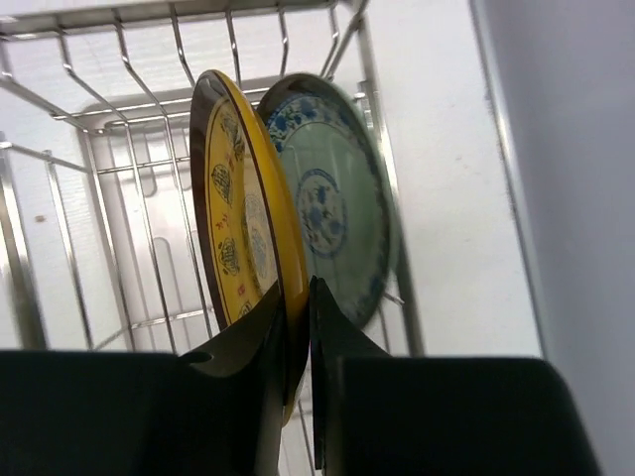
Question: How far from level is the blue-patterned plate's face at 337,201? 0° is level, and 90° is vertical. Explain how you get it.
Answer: Normal (right, down, forward): [-0.84, 0.18, -0.52]
Up: [0.16, 0.02, -0.99]
Result: 68°

